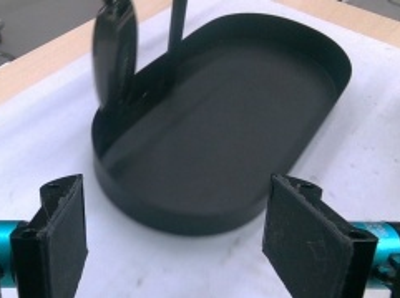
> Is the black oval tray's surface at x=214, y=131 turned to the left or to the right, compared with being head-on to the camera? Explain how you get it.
Normal (right, down, forward): (0.16, -0.70, -0.70)
Result: To the right.
